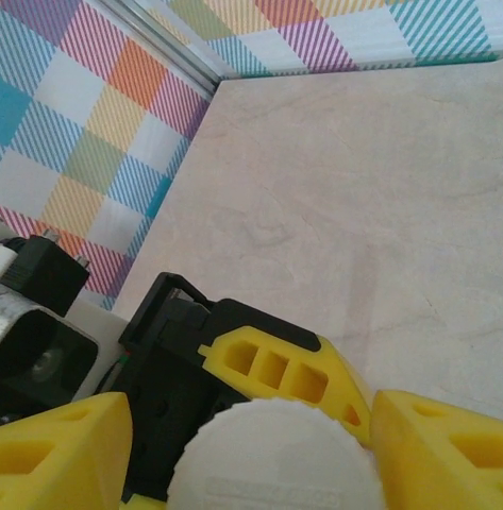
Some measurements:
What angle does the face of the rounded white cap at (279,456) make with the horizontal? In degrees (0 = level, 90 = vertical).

29°.

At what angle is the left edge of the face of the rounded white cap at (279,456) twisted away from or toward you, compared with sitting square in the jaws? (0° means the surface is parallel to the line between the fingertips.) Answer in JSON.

{"direction": "away", "degrees": 11}

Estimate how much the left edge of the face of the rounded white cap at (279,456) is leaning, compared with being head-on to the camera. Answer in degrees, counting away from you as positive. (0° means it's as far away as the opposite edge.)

8

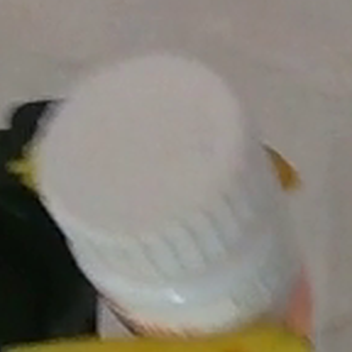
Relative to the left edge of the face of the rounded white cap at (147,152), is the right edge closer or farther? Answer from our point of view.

Closer.

